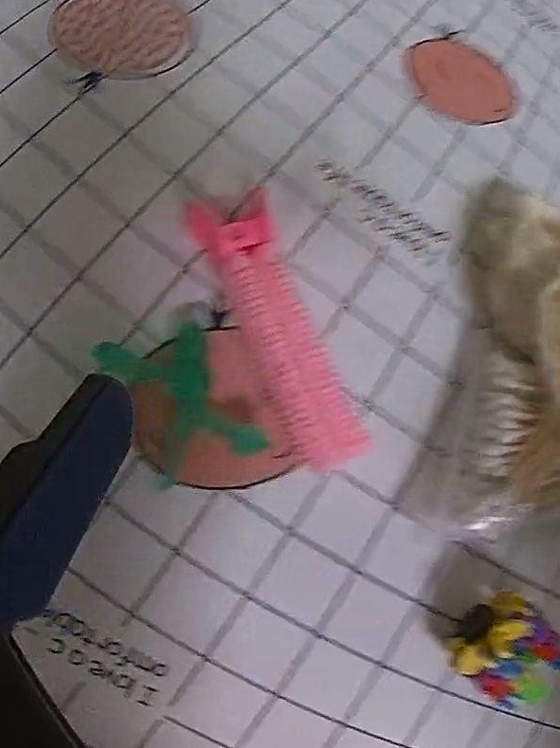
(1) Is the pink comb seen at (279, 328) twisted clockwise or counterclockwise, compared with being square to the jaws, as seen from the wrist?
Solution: counterclockwise
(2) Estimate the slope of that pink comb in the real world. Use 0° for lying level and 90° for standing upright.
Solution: 1°
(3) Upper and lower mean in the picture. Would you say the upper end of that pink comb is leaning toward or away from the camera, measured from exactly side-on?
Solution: away from the camera
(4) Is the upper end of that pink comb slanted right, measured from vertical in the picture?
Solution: no
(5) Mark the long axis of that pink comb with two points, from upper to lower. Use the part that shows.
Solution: (219, 190) and (344, 463)
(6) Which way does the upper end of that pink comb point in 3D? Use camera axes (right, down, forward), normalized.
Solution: [-0.41, -0.91, 0.10]
